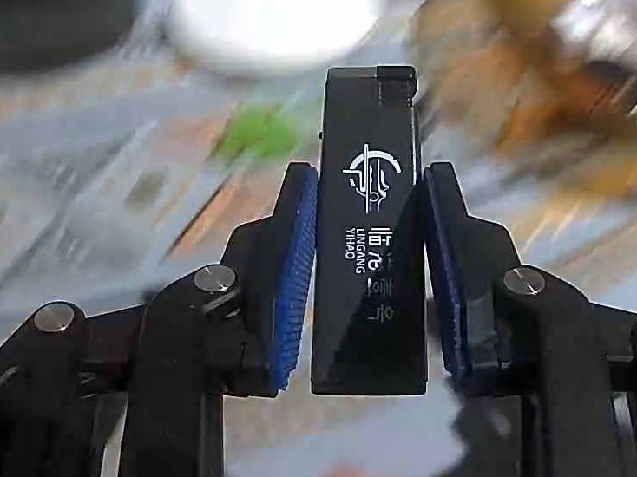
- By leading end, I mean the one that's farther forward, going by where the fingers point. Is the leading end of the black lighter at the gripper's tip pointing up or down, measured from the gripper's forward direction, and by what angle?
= Up by 41°
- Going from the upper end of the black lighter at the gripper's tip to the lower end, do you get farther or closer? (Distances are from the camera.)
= Closer
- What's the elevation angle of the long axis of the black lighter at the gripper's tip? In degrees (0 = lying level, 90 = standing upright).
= 17°
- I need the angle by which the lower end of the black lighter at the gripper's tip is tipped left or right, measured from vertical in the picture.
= Right by 1°
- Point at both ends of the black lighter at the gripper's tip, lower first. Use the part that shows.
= [371, 395] and [367, 66]
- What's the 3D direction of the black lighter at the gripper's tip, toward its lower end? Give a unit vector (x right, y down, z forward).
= x=-0.03, y=0.97, z=-0.22
